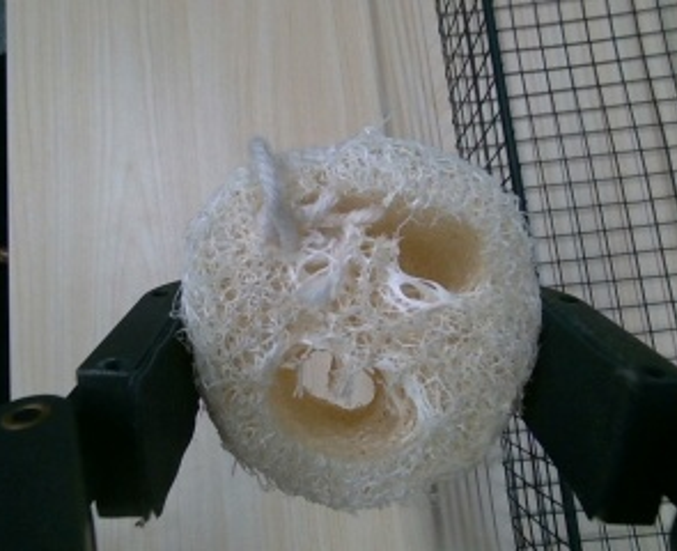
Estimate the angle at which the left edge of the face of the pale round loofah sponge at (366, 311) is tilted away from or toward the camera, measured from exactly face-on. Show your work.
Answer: Normal (right, down, forward): [0.06, -0.04, -1.00]
Result: 6 degrees toward.
